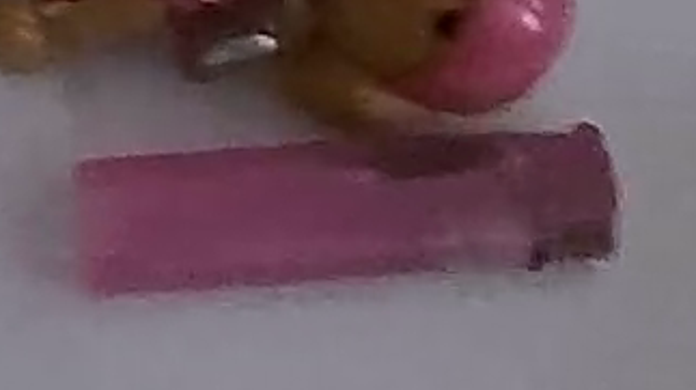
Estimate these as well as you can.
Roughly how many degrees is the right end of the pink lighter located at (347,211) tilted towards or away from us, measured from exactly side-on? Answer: 14 degrees away from us
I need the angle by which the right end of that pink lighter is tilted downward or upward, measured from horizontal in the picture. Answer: 4 degrees upward
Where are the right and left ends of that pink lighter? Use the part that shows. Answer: (616,192) and (75,231)
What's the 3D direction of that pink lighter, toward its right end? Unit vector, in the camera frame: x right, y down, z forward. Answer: (0.97, -0.07, 0.23)
